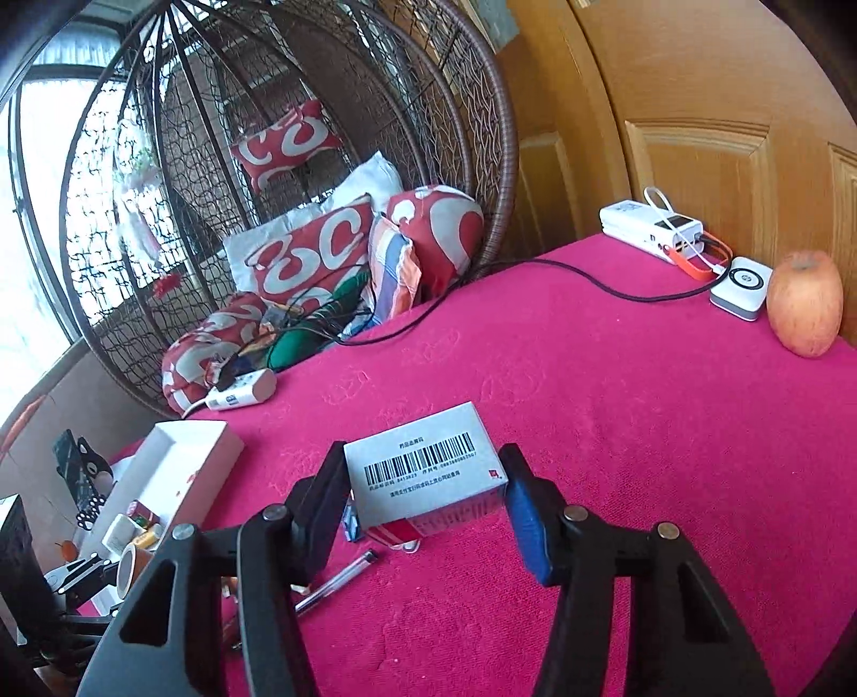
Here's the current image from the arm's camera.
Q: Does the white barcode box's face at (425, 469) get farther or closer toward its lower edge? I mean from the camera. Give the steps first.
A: Normal (right, down, forward): x=-0.15, y=-0.65, z=-0.74
Result: Closer.
